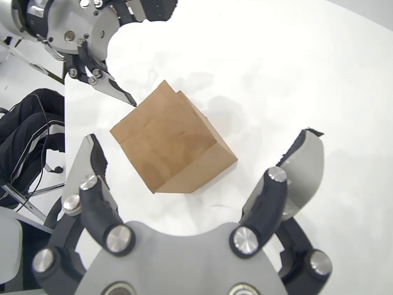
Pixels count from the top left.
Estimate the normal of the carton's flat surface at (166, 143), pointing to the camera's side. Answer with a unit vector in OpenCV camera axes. (-0.26, -0.08, -0.96)
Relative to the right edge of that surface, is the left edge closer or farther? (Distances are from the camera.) farther
